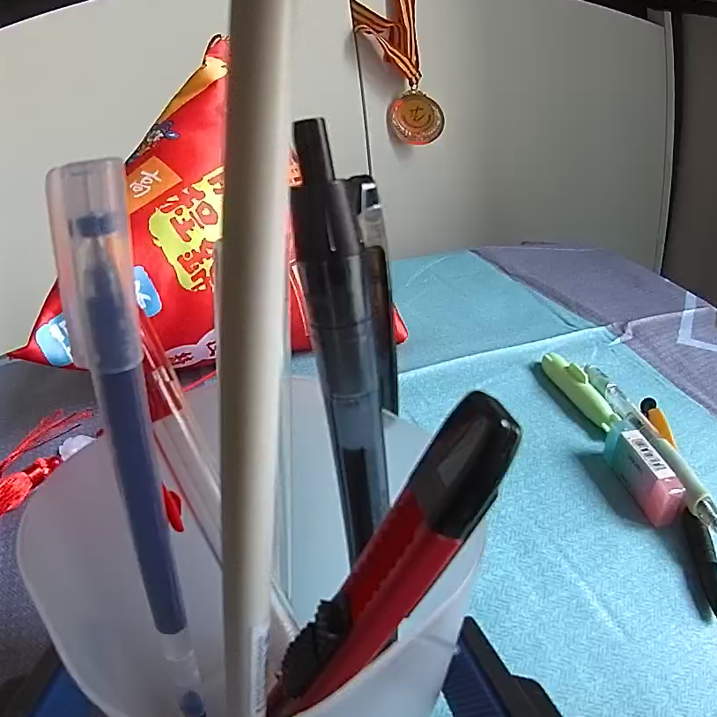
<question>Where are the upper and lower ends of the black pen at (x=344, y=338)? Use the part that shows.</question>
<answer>(x=304, y=120) and (x=373, y=561)</answer>
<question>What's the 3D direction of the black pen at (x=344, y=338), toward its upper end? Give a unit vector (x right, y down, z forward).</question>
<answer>(-0.12, -0.93, -0.34)</answer>
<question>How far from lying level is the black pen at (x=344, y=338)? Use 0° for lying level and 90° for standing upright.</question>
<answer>80°</answer>
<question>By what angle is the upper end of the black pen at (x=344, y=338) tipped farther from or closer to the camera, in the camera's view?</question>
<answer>Closer to the camera by 21°</answer>
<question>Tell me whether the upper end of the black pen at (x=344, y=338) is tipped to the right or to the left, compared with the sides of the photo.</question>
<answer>To the left</answer>
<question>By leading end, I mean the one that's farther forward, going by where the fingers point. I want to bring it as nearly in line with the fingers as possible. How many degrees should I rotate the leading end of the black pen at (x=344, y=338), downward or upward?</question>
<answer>Turn it upward by 73°</answer>
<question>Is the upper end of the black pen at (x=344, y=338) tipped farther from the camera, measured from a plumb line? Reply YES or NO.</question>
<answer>YES</answer>
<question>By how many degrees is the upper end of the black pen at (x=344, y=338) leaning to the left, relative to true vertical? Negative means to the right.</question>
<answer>5</answer>
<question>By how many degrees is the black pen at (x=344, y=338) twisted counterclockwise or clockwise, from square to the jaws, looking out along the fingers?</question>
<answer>Counterclockwise by 12°</answer>
